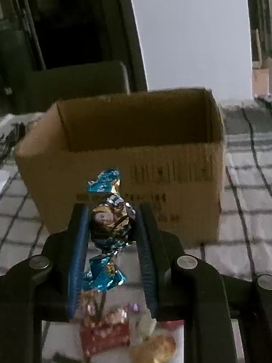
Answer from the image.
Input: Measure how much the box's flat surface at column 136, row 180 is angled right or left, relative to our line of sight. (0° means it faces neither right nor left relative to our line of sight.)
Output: 10° left
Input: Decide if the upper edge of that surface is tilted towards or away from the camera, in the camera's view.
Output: towards the camera
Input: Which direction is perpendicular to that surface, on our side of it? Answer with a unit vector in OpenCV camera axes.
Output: (-0.14, 0.66, -0.74)
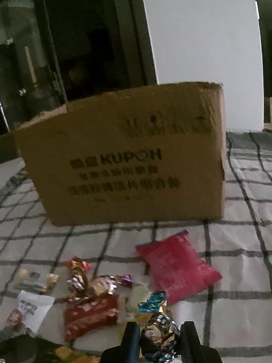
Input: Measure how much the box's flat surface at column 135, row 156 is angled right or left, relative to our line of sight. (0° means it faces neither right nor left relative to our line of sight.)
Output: 14° left
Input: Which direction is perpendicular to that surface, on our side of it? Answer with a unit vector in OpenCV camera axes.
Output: (-0.21, 0.49, -0.85)
